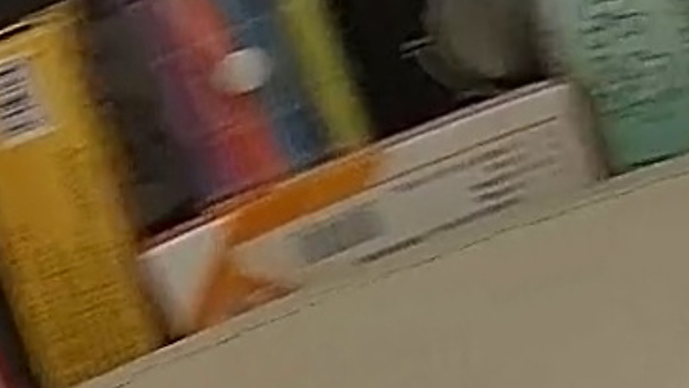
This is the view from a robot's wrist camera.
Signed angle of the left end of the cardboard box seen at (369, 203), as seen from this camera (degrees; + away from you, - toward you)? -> -4
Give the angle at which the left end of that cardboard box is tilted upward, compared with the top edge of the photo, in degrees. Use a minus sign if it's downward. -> -20
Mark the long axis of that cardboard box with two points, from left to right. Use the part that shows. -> (151, 291) and (592, 128)
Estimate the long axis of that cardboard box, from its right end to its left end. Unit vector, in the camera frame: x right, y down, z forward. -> (-0.94, 0.35, -0.06)
